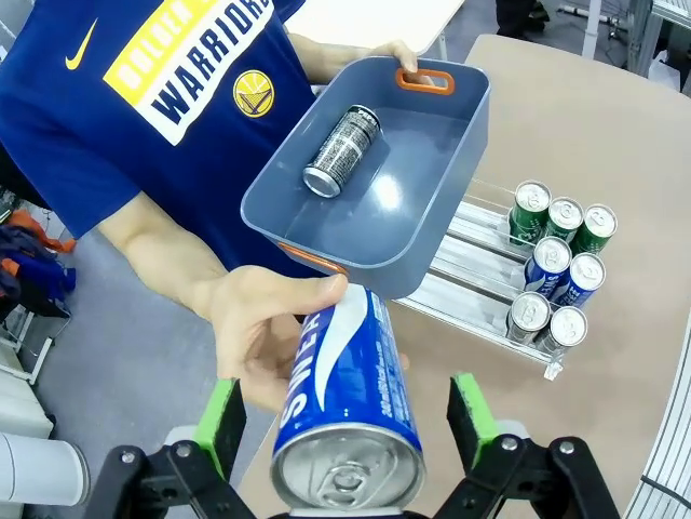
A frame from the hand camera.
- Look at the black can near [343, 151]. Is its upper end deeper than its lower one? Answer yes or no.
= yes
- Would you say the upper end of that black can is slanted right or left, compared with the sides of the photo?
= right
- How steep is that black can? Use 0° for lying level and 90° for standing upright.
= 2°
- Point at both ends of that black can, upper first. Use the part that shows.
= [370, 109] and [316, 193]
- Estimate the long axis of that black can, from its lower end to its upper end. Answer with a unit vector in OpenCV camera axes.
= (0.48, -0.85, 0.19)
